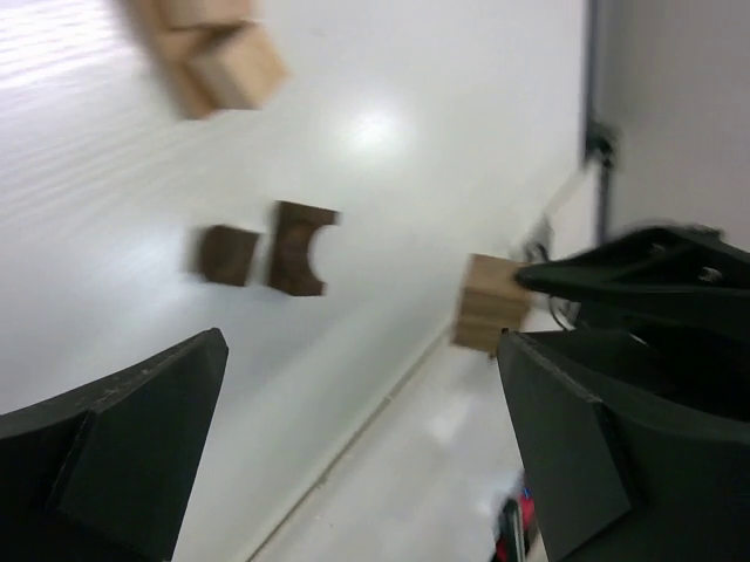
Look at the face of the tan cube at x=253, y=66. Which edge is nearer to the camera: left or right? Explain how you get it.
Normal (right, down, forward): (0.75, 0.26, -0.61)
Result: the left edge
